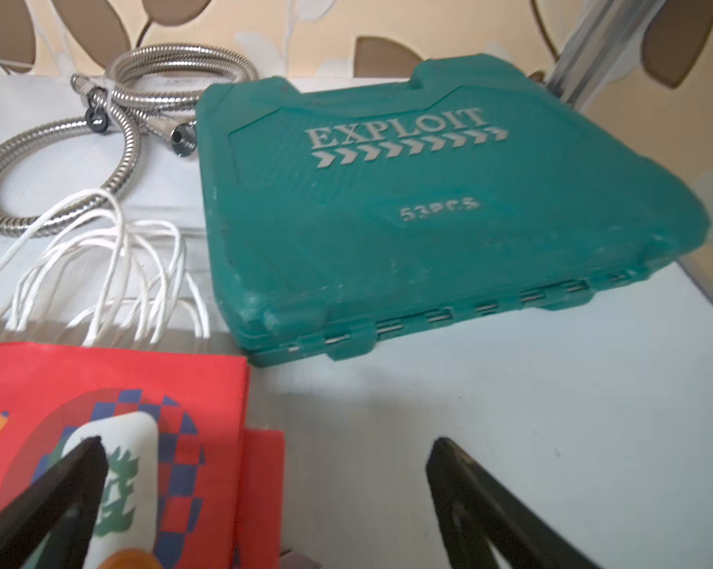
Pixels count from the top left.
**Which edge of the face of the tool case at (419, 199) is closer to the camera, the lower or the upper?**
Lower.

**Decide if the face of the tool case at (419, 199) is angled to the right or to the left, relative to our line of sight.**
Right.

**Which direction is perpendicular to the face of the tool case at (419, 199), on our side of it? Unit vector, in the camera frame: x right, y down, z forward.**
x=0.23, y=-0.54, z=-0.81

